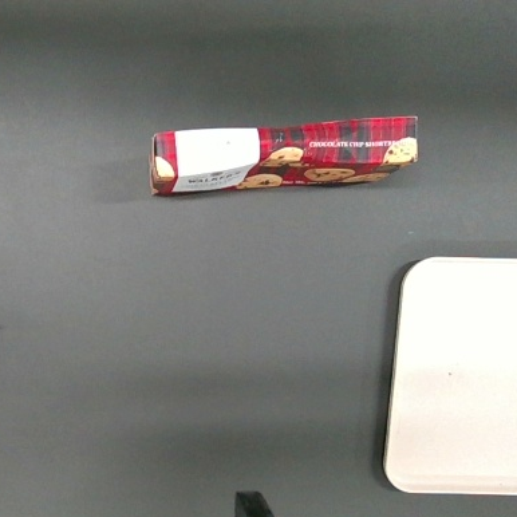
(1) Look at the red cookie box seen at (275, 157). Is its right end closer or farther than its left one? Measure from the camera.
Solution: farther
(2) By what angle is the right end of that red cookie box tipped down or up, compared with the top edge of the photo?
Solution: 5° up
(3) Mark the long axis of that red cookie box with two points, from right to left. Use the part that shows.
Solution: (418, 145) and (150, 168)
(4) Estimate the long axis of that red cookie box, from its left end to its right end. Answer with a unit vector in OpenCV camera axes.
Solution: [0.97, -0.06, 0.24]
